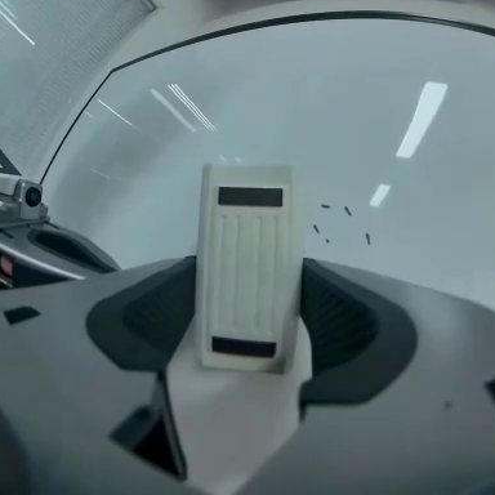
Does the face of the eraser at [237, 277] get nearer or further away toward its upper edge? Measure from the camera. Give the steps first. Normal (right, down, forward): (-0.09, 0.11, -0.99)
Result: Nearer.
